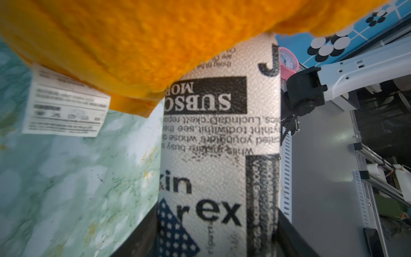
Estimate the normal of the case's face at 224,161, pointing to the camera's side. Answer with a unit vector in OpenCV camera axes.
(-0.14, 0.01, -0.99)
